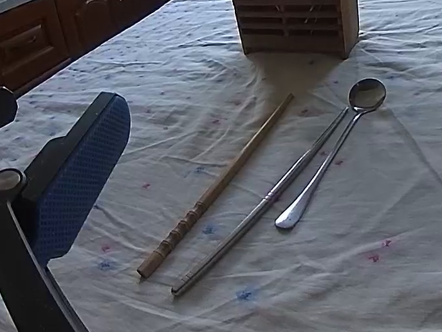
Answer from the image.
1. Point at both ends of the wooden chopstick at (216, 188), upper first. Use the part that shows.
(292, 94) and (138, 277)
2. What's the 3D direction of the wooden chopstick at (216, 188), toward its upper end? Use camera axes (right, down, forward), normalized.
x=0.51, y=-0.61, z=0.61
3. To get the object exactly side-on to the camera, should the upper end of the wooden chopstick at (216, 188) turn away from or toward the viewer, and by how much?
Turn it 38° toward the viewer
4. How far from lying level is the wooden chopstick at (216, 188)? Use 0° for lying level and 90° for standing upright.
1°
